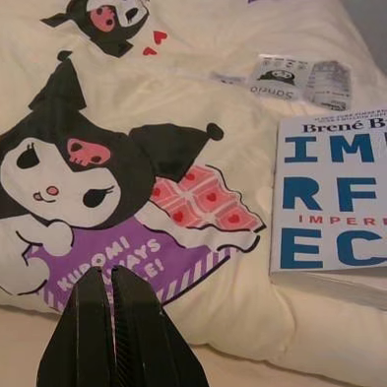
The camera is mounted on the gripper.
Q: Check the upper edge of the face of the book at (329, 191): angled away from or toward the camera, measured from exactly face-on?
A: Away.
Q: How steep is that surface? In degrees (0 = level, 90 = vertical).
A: 13 degrees.
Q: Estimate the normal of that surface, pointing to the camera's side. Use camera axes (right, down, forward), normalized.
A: x=-0.07, y=-0.77, z=-0.64
